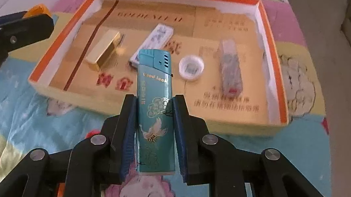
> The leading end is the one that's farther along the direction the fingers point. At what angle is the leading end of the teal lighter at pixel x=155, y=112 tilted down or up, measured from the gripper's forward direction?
up by 42°
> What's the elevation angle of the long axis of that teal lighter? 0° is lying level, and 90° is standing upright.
11°
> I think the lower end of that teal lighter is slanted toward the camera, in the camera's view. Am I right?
yes
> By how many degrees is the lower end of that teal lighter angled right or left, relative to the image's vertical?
right by 1°
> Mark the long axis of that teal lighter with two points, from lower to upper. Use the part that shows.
x=156, y=174 and x=154, y=49
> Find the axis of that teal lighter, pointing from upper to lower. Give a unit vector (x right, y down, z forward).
[0.05, 0.94, -0.33]
